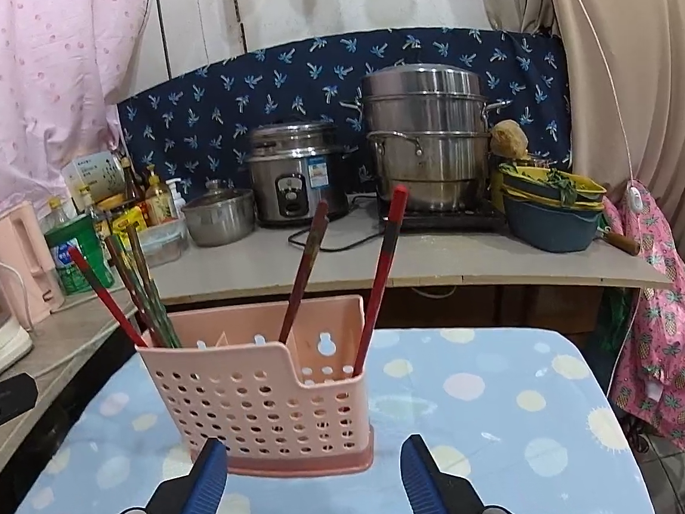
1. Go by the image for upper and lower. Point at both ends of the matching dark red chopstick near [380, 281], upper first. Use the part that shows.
[402, 185] and [355, 377]
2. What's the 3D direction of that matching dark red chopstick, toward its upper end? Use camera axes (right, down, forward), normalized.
[0.15, -0.87, -0.46]
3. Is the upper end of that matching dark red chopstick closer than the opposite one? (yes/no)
yes
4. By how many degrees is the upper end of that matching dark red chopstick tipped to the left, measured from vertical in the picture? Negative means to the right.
-14
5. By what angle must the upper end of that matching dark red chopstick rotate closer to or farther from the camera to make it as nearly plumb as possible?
turn it 7° farther from the camera
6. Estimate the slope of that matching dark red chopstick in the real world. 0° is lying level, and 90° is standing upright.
73°
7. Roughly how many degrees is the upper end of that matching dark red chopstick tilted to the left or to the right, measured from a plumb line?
16° right
